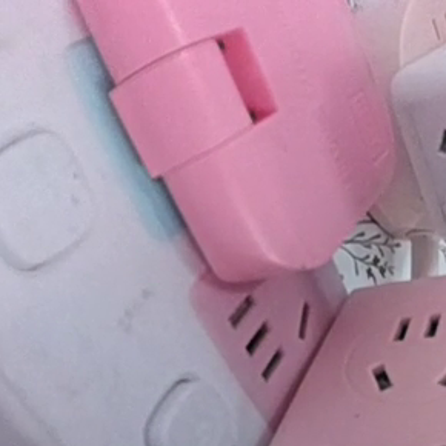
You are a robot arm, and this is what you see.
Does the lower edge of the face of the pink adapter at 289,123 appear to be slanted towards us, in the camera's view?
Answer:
Yes
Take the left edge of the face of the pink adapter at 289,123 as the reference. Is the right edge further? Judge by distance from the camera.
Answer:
Yes
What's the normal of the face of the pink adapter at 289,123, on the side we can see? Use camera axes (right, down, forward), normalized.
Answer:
(0.69, -0.19, -0.70)
